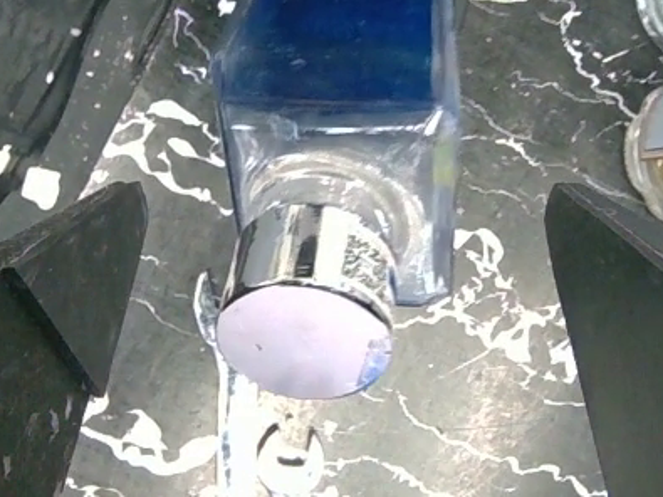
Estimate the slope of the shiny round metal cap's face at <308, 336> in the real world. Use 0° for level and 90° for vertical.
42 deg
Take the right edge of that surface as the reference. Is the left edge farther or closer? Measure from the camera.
Farther
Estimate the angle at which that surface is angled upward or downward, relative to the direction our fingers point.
Up by 20 deg
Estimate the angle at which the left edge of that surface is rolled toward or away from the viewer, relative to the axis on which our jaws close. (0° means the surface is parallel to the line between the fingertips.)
Away by 5 deg
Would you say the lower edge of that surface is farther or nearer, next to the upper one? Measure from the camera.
Farther
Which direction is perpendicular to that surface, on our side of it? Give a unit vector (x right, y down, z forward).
(-0.10, 0.66, -0.74)
